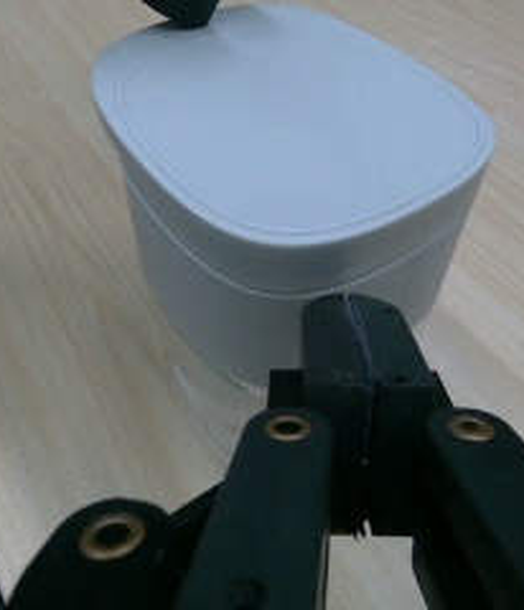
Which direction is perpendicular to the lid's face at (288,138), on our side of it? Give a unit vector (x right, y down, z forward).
(0.00, -0.60, -0.80)
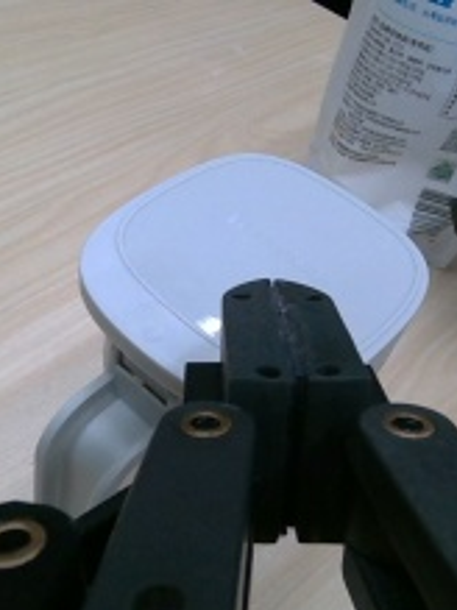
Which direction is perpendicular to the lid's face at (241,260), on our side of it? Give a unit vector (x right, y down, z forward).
(0.16, -0.65, -0.74)
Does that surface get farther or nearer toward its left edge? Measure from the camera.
Nearer.
